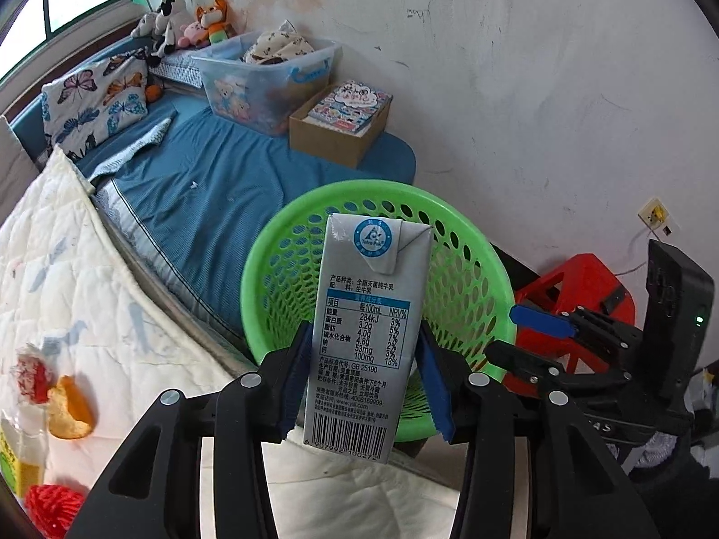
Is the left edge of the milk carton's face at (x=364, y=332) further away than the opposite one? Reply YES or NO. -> YES
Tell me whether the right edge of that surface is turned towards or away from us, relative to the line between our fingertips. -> towards
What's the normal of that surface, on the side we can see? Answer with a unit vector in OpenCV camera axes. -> (-0.15, 0.04, -0.99)
